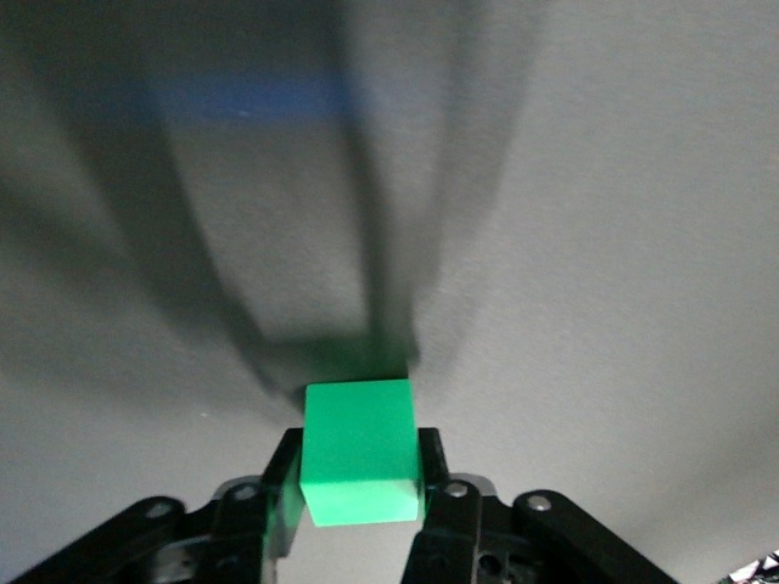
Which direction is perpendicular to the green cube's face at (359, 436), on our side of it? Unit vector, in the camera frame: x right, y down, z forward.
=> (-0.01, -0.70, -0.71)
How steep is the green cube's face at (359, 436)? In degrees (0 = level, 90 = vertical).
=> 90 deg.
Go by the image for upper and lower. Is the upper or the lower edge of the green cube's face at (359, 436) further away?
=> Upper.
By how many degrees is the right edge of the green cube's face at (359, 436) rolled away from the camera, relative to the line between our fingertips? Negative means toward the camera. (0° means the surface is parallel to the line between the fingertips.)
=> 1
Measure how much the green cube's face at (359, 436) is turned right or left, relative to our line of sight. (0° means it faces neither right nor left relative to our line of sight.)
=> 4 deg left.
